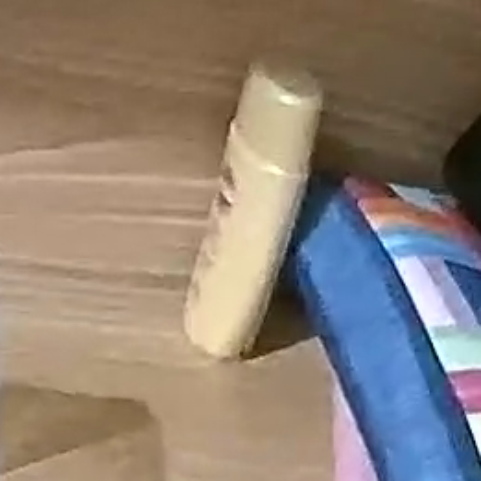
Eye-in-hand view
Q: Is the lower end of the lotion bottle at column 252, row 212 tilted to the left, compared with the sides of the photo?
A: Yes.
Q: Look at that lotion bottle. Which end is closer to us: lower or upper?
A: Upper.
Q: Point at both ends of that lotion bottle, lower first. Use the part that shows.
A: column 210, row 355 and column 288, row 67
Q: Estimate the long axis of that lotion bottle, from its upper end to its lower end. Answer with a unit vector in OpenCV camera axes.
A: [-0.25, 0.85, 0.47]
